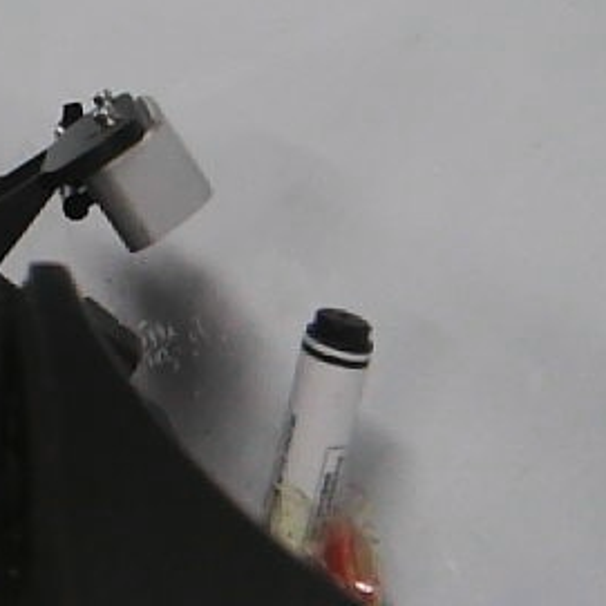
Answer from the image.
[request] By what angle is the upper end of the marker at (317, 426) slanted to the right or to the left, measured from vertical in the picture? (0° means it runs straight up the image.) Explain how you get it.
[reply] Ends: upper (344, 310); lower (288, 549)
Result: 13° right
